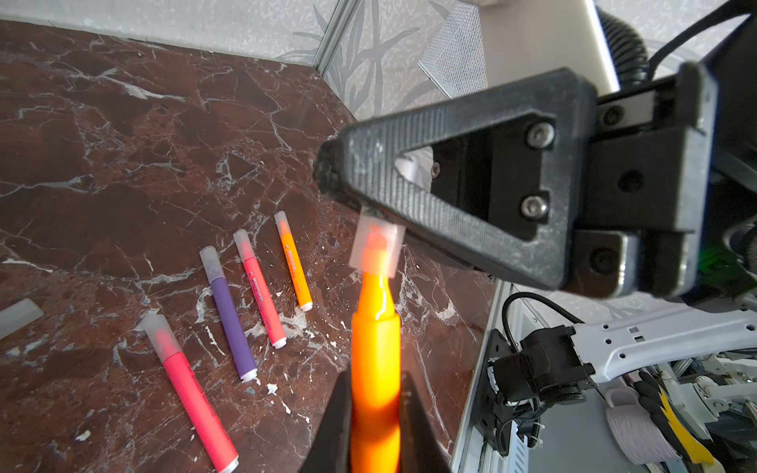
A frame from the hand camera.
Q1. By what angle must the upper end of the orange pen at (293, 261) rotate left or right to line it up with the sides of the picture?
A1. turn it 17° right

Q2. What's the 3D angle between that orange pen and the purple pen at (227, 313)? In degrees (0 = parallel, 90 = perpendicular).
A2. 8°

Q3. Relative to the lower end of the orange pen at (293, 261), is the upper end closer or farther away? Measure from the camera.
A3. farther away

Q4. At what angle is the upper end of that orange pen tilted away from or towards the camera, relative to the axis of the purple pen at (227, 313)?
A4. 5° away

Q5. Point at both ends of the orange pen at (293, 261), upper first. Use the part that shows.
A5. (278, 211) and (308, 310)

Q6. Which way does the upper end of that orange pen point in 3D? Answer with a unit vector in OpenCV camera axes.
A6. (-0.41, -0.83, 0.38)

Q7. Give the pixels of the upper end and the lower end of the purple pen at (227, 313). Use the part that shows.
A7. (205, 247) and (250, 380)

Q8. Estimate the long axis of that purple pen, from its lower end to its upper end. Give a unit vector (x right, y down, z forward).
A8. (-0.48, -0.83, 0.27)

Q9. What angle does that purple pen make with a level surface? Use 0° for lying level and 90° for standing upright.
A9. 1°

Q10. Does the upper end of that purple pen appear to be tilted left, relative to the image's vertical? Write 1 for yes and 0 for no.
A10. 1

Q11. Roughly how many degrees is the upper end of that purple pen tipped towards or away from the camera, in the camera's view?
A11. 16° away

